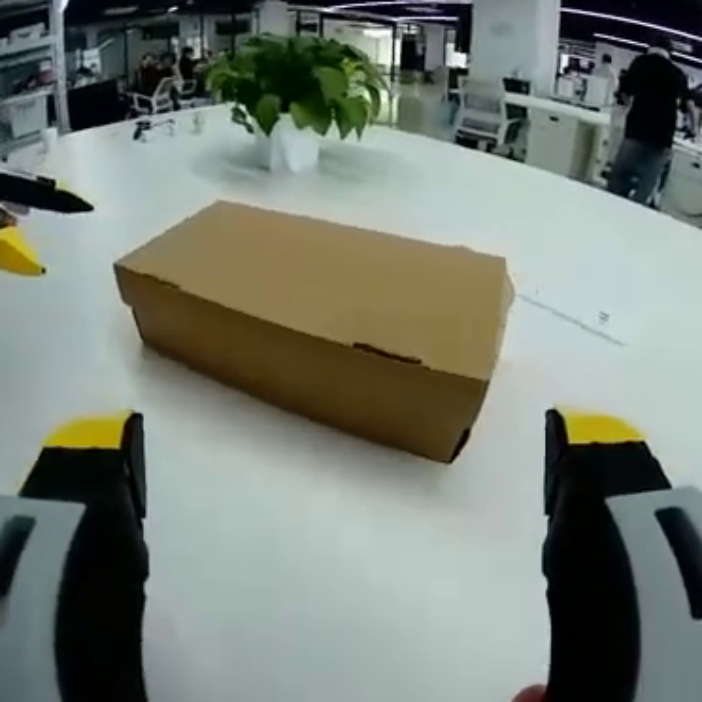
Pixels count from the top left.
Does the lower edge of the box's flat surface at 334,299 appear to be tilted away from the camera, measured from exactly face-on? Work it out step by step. Normal (right, down, forward): x=0.04, y=-0.73, z=-0.68
Result: no
